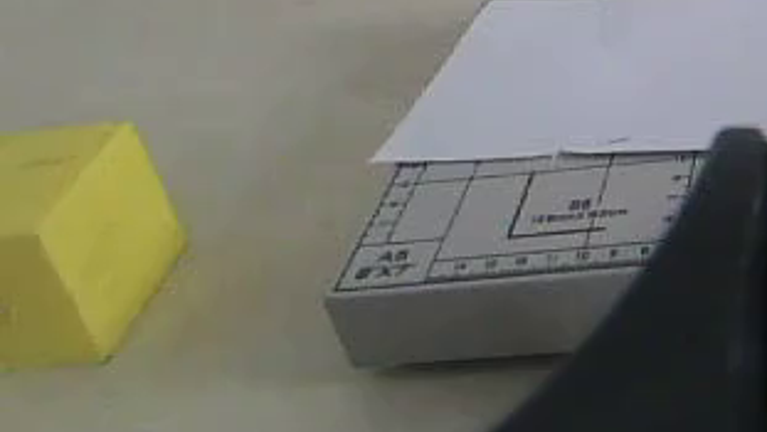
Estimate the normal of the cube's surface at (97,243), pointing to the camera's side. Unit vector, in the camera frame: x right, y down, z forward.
x=0.91, y=-0.05, z=-0.41
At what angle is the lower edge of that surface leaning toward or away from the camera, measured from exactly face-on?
3° toward the camera
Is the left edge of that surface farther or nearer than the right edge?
nearer
